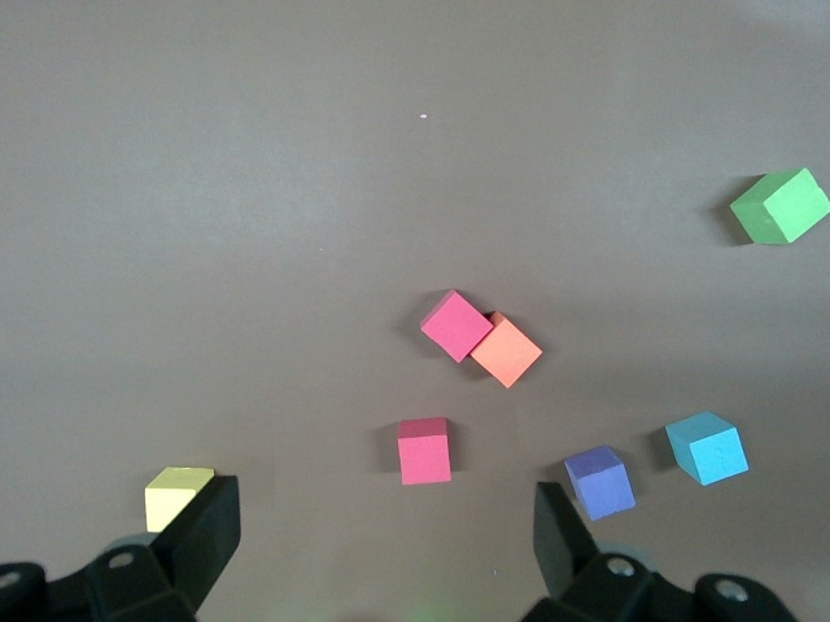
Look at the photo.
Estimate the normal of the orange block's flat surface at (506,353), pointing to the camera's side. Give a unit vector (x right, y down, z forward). (-0.02, 0.13, -0.99)
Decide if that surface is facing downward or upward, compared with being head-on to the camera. downward
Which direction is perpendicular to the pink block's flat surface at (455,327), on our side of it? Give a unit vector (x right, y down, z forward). (0.00, 0.14, -0.99)
